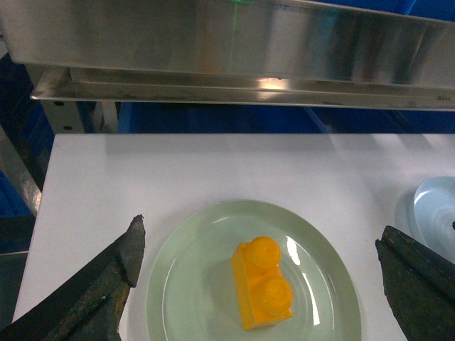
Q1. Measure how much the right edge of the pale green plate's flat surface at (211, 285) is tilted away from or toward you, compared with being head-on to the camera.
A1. 8 degrees away.

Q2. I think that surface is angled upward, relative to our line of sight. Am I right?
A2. Yes.

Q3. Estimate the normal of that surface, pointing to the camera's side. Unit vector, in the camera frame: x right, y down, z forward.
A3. (0.19, -0.58, -0.79)

